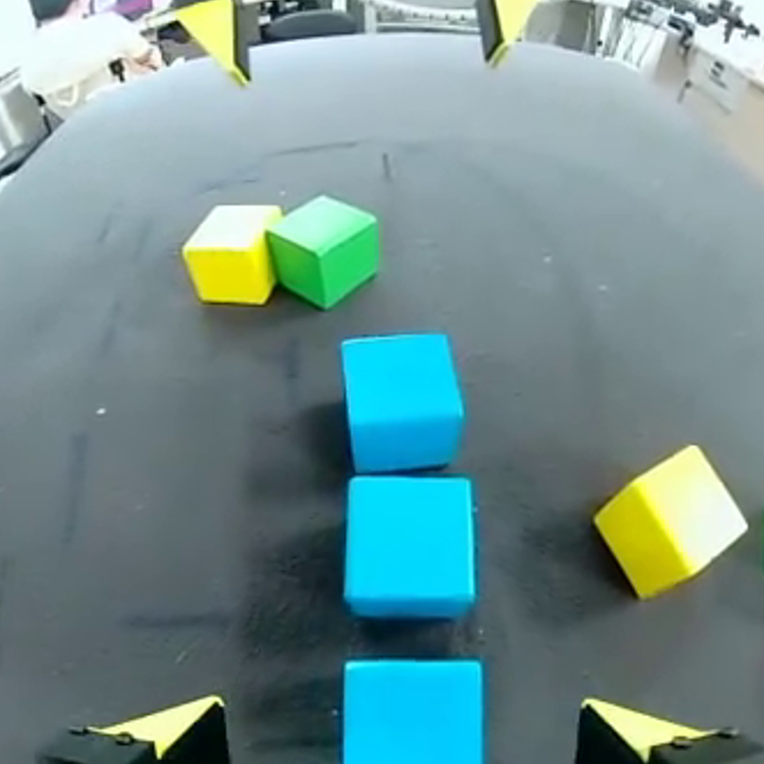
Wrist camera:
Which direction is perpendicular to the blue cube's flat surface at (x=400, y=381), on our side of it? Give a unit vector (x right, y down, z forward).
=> [-0.01, -0.59, -0.81]
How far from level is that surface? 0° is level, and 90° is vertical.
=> 0 degrees.
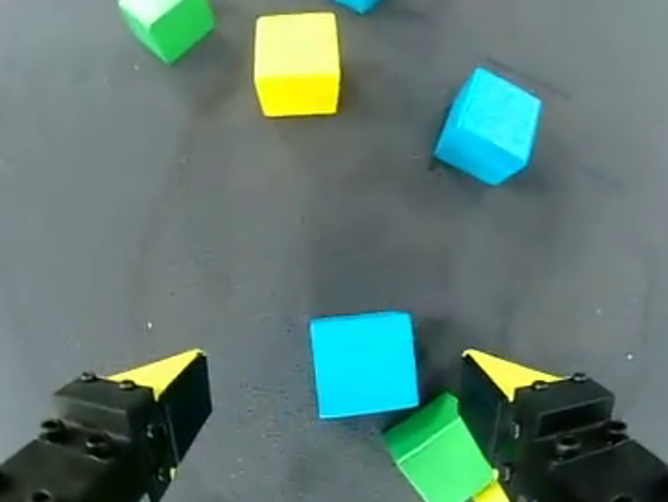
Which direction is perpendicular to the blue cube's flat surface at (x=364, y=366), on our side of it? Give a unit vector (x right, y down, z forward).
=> [0.01, -0.11, -0.99]
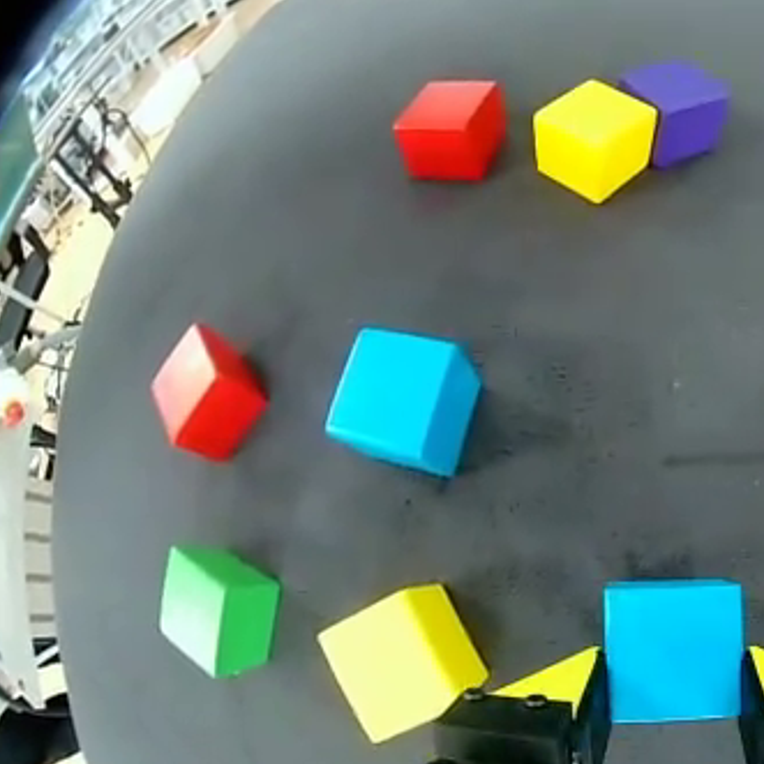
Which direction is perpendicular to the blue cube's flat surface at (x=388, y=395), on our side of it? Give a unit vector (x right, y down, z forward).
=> [-0.41, -0.32, -0.85]
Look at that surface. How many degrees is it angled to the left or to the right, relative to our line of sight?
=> Left by 25 degrees.
